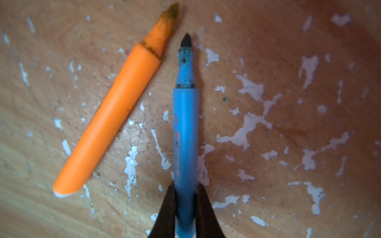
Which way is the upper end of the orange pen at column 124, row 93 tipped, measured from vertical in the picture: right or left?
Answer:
Right
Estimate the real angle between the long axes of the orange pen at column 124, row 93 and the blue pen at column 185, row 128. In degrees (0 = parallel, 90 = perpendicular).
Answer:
36 degrees
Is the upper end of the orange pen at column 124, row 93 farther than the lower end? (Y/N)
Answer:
N
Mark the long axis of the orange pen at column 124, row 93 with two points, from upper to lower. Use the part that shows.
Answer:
column 178, row 4 and column 60, row 197
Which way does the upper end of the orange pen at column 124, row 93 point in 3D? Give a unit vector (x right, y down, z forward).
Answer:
x=0.59, y=-0.80, z=-0.12
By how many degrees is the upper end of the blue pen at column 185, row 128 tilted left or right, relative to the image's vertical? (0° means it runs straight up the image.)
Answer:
0 degrees
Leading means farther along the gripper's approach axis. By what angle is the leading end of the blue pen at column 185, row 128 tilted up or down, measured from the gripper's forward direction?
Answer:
Up by 72 degrees
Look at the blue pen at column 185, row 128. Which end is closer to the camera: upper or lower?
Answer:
Upper
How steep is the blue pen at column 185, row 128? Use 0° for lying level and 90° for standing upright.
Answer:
4 degrees
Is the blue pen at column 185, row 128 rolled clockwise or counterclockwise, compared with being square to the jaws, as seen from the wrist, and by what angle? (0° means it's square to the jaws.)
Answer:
0 degrees
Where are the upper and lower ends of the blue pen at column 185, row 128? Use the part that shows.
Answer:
column 186, row 33 and column 185, row 237
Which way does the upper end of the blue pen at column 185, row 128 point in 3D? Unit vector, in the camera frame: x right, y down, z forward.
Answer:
x=0.01, y=-0.98, z=-0.18
